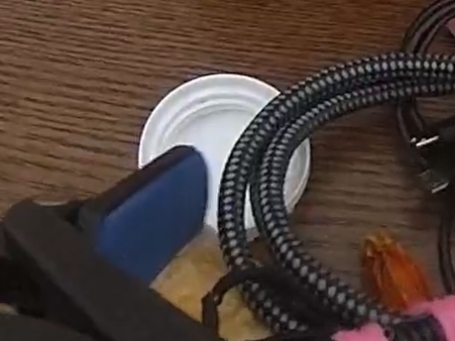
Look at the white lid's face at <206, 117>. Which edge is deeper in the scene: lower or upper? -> the upper edge
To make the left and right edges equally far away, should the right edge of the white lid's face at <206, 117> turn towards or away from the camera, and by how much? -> turn it away from the camera by 13°
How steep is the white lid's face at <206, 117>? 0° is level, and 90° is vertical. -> 5°
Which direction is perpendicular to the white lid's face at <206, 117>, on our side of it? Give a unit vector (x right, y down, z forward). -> (-0.18, -0.42, -0.89)
